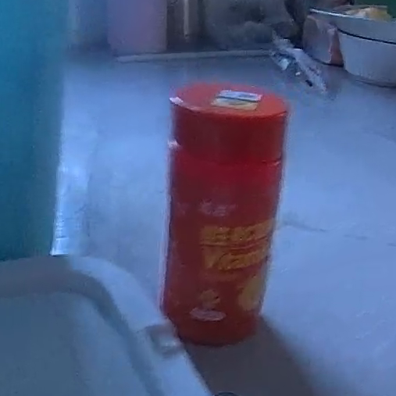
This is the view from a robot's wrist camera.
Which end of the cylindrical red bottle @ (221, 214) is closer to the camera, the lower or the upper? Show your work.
Ends: upper (231, 84); lower (205, 344)
Axis, lower to upper (right, down, forward): [0.08, -0.92, -0.38]
Result: Upper
